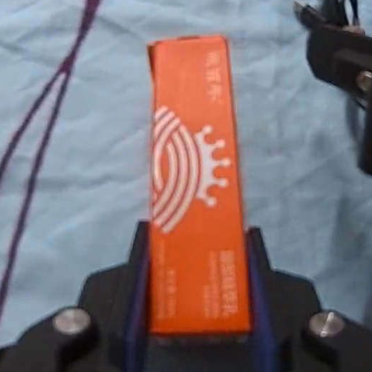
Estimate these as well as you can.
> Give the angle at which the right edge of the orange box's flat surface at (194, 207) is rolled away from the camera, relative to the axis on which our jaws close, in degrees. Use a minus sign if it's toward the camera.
-5
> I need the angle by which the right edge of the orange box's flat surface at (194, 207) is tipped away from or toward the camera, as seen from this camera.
5 degrees toward
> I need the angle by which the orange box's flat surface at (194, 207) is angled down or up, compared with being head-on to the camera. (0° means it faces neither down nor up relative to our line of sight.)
20 degrees up
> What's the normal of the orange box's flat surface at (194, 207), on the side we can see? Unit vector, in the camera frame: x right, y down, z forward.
(-0.10, -0.39, -0.92)
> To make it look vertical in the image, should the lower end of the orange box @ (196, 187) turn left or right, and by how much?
turn it 1 degree left
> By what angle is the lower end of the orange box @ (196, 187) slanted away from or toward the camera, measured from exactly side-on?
26 degrees toward
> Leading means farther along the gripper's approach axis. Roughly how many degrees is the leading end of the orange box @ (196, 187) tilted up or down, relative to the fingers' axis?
45 degrees up
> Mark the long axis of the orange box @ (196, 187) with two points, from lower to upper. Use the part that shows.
(198, 337) and (194, 36)
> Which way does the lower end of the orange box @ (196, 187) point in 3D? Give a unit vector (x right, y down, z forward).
(0.00, 0.92, -0.39)
